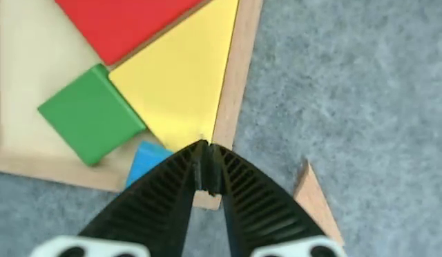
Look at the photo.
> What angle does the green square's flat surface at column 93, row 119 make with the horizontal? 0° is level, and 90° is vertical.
2 degrees
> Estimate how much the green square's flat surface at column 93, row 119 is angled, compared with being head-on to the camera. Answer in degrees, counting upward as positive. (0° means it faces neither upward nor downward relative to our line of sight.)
-21
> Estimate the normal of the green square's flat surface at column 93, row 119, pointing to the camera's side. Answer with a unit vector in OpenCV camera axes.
x=-0.07, y=0.36, z=-0.93
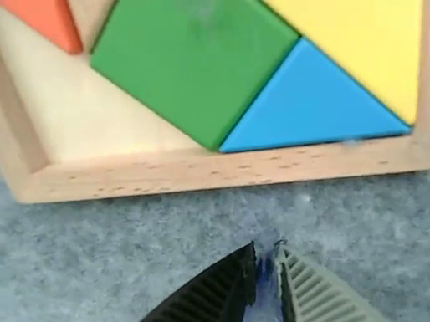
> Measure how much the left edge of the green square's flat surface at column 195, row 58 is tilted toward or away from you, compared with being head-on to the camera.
away from me by 14 degrees
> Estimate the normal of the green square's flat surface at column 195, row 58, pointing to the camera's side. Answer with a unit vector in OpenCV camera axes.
x=-0.20, y=0.39, z=-0.90
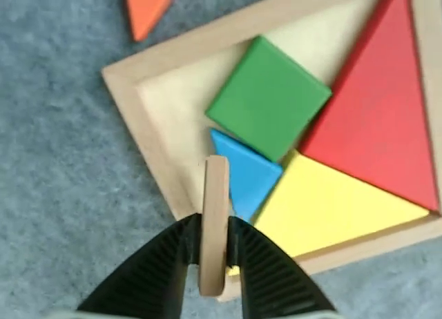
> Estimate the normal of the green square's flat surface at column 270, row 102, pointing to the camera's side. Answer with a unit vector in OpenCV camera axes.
x=0.01, y=0.36, z=-0.93
